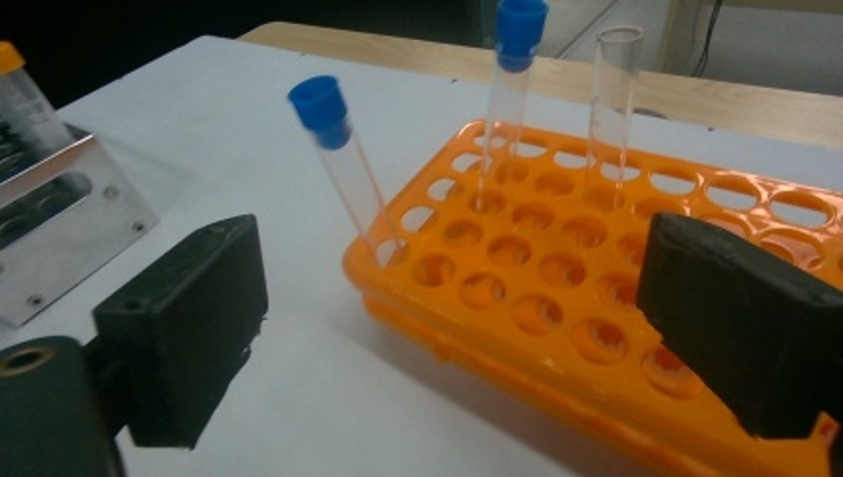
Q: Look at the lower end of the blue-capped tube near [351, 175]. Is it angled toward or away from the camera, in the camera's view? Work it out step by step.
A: Ends: lower [392, 262]; upper [306, 79]
Axis, upper to lower (right, down, forward): (0.22, 0.62, 0.75)
Result: away from the camera
